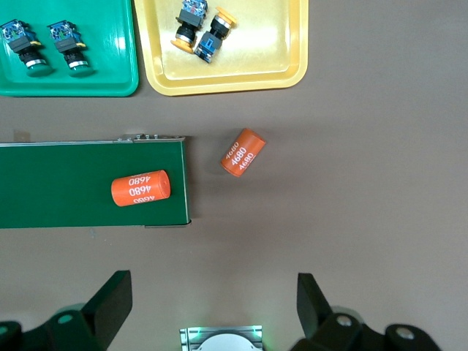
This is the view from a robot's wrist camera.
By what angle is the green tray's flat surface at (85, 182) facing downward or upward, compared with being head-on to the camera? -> Down by 22°.
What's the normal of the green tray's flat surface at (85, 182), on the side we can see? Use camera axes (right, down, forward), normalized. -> (0.04, 0.32, -0.95)
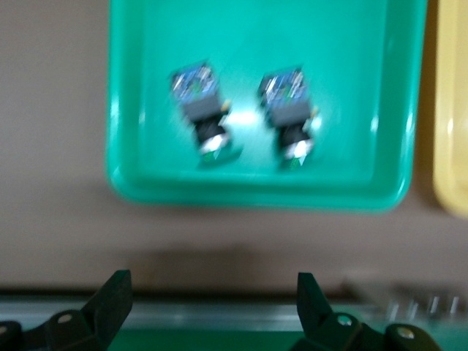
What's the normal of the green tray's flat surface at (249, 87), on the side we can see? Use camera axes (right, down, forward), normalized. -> (0.02, 0.04, -1.00)
